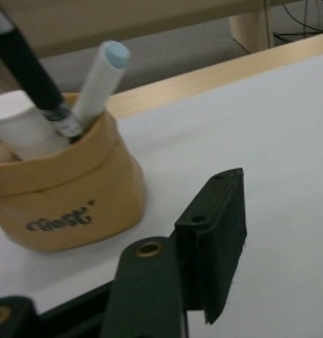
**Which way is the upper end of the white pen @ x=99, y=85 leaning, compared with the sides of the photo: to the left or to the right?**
To the right.

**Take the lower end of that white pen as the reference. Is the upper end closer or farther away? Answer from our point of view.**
Closer.

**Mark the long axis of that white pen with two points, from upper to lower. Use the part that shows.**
x=121, y=44 and x=77, y=126

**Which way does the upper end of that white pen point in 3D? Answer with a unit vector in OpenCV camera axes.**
x=0.42, y=-0.52, z=-0.74

